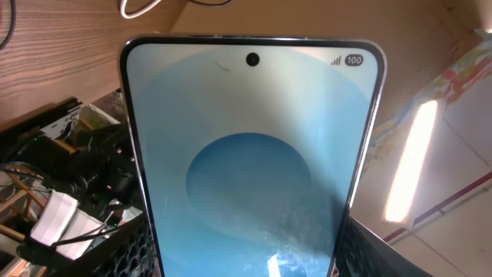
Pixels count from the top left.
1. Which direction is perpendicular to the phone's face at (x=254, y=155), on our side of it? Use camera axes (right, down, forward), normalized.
(-0.01, 0.38, -0.92)
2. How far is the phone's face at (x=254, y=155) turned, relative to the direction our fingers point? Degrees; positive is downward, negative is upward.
-3
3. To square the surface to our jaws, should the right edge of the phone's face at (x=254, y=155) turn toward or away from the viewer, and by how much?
0 deg
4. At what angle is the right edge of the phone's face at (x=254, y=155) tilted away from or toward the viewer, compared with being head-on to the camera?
Away from the viewer by 2 deg
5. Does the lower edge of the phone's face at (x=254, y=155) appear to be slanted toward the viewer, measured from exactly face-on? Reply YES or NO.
NO
